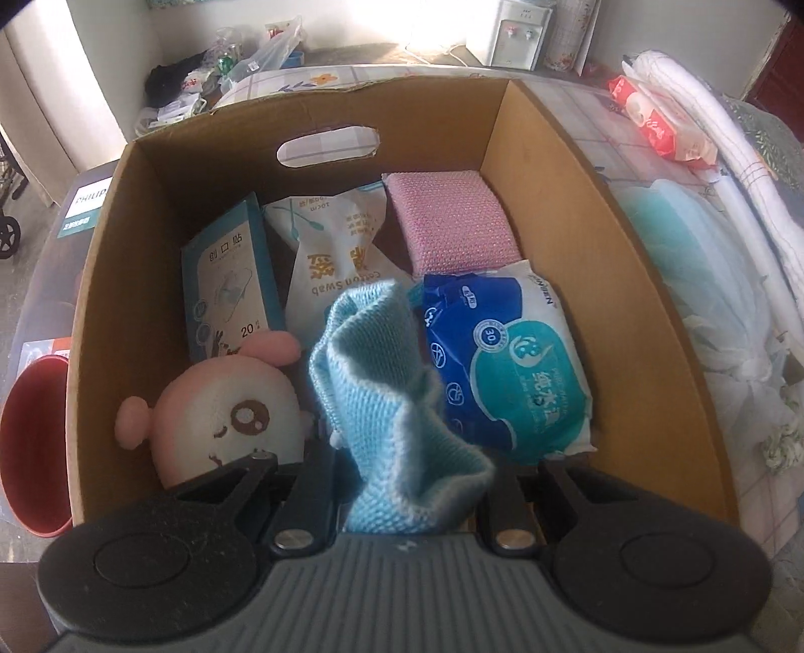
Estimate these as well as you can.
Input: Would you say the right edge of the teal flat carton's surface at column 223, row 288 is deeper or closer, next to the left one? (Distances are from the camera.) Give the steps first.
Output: Normal (right, down, forward): x=-0.24, y=-0.29, z=-0.93
Result: Closer
